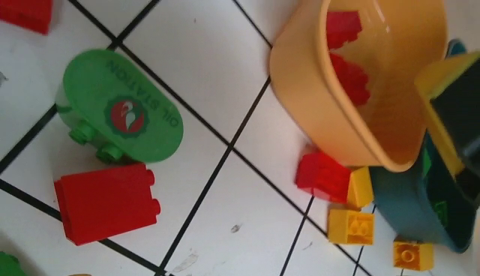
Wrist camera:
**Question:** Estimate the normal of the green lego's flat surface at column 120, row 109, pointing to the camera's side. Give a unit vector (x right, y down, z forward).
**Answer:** x=0.59, y=-0.15, z=-0.79

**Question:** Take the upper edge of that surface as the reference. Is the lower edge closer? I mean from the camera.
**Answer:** yes

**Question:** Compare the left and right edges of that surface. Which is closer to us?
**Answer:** the left edge

